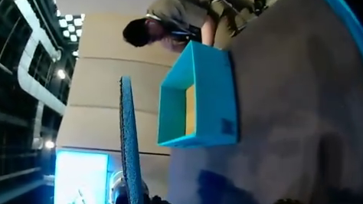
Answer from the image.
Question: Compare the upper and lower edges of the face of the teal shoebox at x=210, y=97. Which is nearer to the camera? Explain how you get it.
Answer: Normal (right, down, forward): [0.40, -0.32, -0.86]
Result: lower

